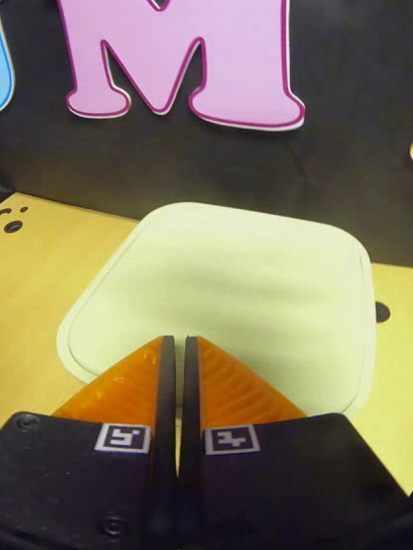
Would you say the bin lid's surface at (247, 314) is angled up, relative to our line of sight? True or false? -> True
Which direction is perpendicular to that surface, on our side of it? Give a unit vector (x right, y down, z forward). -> (0.02, -0.68, -0.73)
